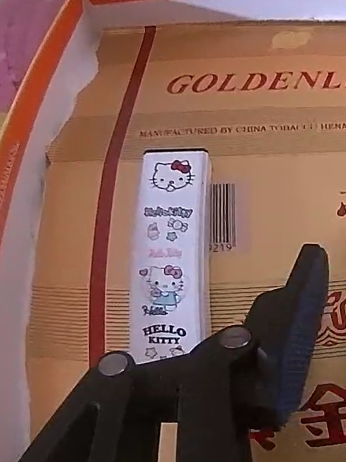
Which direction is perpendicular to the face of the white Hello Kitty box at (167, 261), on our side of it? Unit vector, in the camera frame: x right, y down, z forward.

x=-0.26, y=-0.38, z=-0.89

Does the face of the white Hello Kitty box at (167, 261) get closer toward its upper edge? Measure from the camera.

no

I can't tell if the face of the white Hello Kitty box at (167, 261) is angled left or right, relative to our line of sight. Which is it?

left

